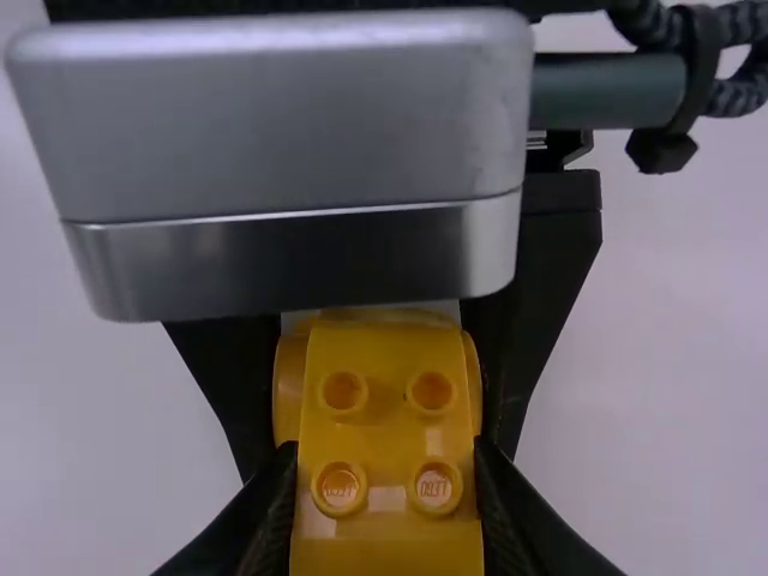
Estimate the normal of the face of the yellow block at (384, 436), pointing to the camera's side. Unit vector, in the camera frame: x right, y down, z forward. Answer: [0.04, -0.57, -0.82]
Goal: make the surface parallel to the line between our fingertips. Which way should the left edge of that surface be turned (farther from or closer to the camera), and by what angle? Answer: Turn it 3 deg farther from the camera.
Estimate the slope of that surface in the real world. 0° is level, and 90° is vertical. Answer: 3 deg.
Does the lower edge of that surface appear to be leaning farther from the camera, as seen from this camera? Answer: No.
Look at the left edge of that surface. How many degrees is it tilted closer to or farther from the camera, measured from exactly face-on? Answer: 2 deg closer to the camera.
